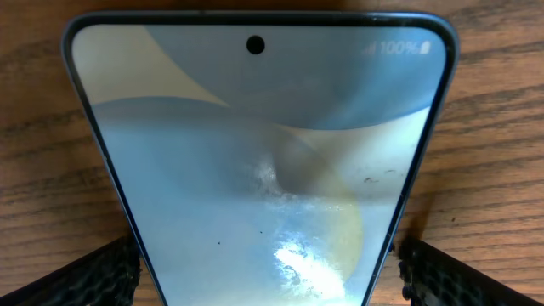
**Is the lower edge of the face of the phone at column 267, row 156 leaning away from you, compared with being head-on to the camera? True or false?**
true

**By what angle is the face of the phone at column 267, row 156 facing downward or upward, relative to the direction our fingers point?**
down by 6°

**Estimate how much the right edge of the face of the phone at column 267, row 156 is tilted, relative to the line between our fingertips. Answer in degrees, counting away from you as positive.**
0

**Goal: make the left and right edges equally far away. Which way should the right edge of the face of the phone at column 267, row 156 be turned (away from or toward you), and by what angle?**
turn it away from me by 1°

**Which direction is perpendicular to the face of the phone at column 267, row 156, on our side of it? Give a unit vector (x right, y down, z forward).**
[-0.01, 0.53, -0.85]

